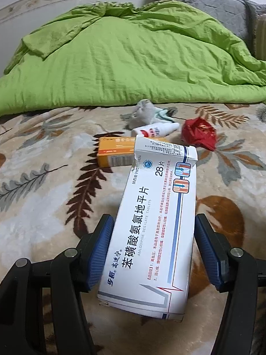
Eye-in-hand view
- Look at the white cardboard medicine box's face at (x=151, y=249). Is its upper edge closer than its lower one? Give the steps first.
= Normal (right, down, forward): (-0.07, -0.59, -0.80)
Result: no
